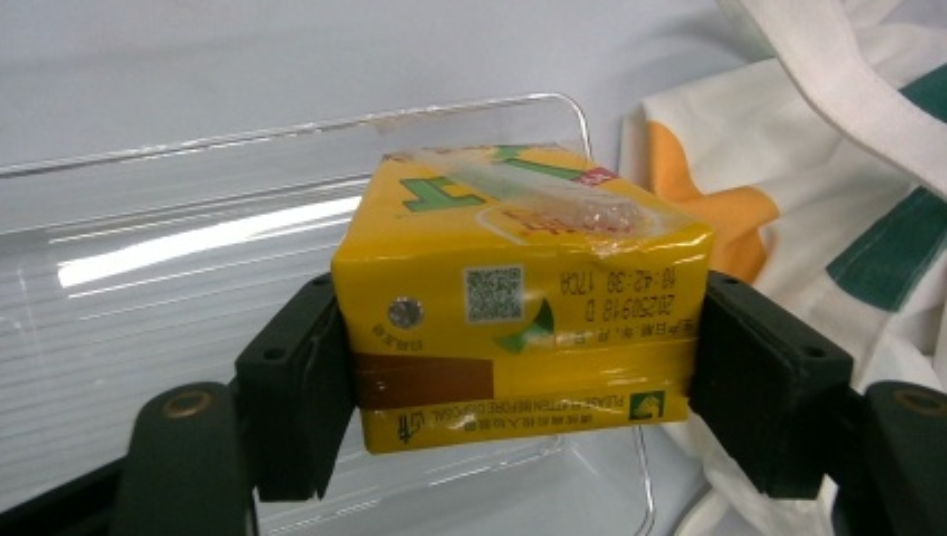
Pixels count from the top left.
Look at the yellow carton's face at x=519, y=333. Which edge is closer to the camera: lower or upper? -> The upper edge
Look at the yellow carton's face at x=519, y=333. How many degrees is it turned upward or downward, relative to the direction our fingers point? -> Downward by 2°
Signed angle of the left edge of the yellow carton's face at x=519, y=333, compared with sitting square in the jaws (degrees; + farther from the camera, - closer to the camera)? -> -3
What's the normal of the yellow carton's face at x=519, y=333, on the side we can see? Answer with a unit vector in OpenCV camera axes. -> (0.06, 0.34, -0.94)
